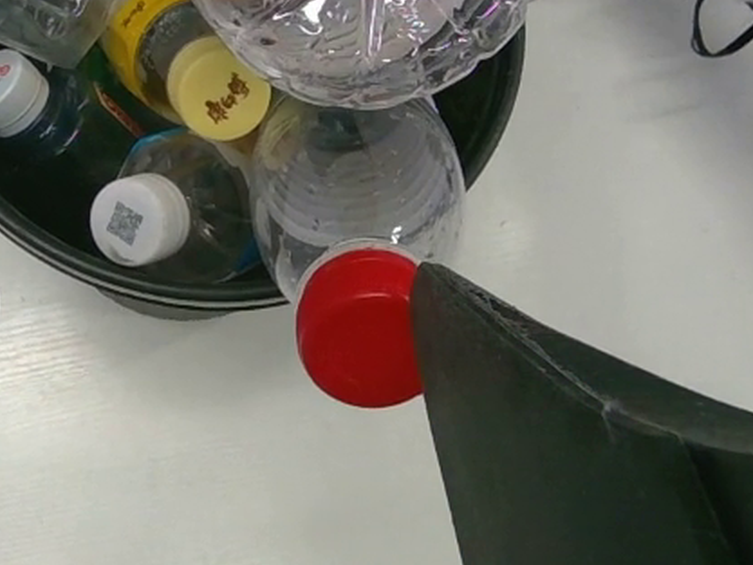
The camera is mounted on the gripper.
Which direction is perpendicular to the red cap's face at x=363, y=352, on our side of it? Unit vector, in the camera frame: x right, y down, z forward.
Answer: (0.05, 0.44, -0.90)
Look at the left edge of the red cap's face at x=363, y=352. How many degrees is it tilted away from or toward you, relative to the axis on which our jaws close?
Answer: 7° away from me
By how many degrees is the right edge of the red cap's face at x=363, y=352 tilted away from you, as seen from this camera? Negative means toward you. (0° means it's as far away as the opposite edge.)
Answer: 2
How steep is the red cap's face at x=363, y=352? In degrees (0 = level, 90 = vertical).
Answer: 38°
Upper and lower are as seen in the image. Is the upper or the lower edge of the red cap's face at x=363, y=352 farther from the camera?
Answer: The lower edge
